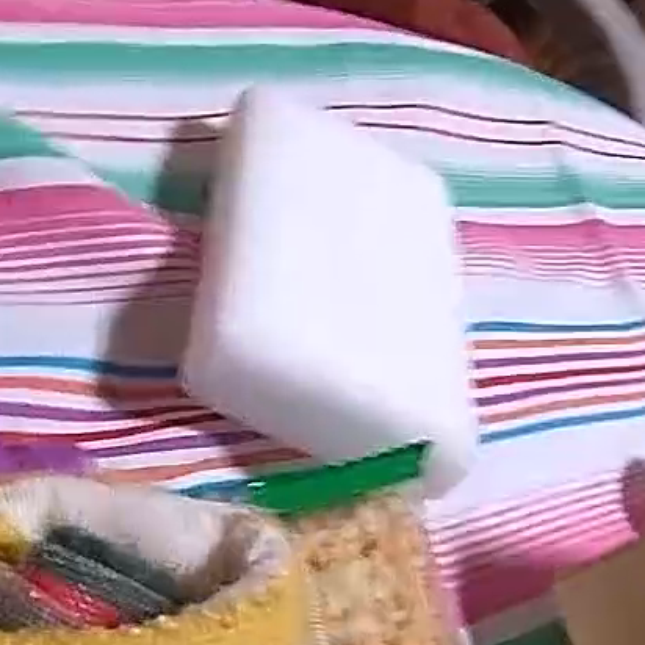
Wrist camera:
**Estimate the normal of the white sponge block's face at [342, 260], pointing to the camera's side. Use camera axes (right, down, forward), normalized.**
(0.53, -0.62, -0.58)

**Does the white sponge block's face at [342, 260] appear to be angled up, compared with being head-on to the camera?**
yes

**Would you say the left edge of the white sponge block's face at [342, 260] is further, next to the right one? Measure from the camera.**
no

